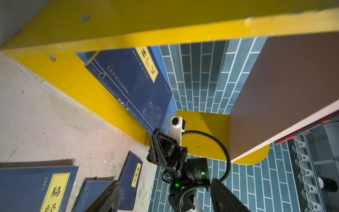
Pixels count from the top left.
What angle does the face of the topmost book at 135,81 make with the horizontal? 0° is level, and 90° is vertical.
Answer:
7°
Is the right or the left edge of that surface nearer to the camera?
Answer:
left
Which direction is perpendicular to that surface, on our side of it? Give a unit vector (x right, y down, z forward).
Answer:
(0.92, 0.04, -0.39)
